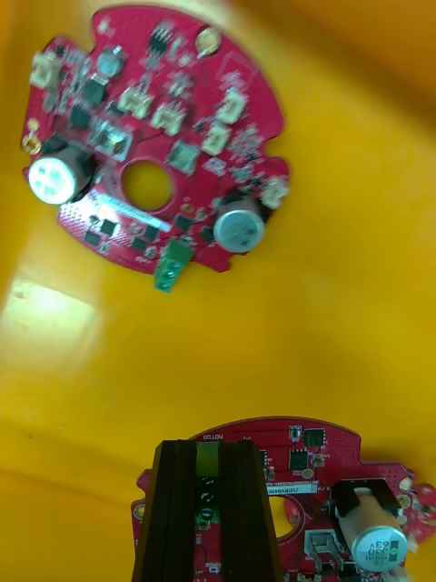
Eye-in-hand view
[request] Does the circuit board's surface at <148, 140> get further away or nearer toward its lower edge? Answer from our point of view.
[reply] further away
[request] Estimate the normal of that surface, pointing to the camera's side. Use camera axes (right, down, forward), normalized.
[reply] x=-0.04, y=0.58, z=-0.82
